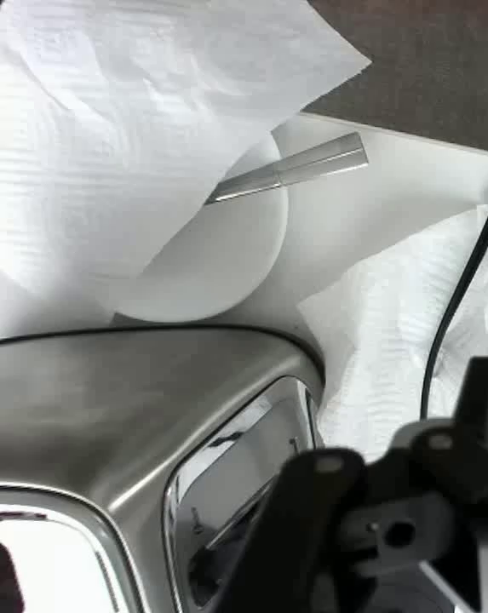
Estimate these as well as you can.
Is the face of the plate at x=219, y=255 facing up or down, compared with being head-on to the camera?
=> down
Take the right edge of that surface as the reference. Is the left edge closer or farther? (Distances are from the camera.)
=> farther
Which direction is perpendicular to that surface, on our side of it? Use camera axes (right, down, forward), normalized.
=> [-0.44, 0.25, -0.86]
